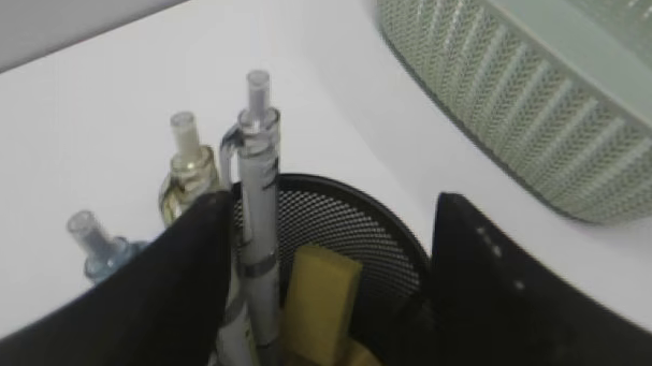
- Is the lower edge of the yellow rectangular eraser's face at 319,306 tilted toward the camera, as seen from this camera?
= No.
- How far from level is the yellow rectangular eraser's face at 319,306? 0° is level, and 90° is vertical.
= 57 deg.
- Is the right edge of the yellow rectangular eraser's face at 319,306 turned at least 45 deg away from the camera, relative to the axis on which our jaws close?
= No.
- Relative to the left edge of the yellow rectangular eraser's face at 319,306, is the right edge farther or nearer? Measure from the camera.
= Nearer.
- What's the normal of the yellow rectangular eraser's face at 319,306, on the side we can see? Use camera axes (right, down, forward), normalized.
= [-0.34, 0.39, -0.85]
